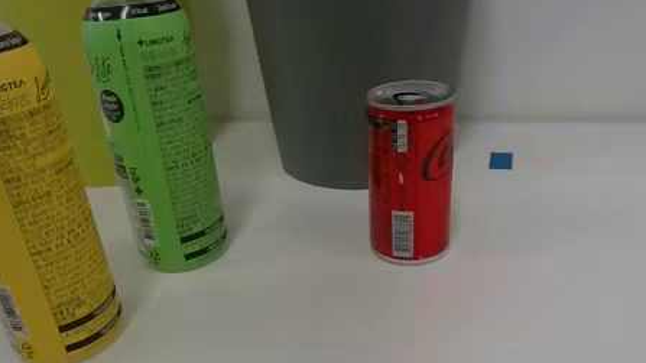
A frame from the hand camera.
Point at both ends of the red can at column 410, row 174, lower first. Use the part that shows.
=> column 409, row 263 and column 410, row 81
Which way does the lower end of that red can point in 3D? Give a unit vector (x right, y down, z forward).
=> x=0.07, y=0.92, z=0.38
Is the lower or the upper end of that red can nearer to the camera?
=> The upper end
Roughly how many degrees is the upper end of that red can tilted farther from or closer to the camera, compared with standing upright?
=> Farther from the camera by 2 deg
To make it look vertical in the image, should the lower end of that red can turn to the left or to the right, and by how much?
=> 0 deg
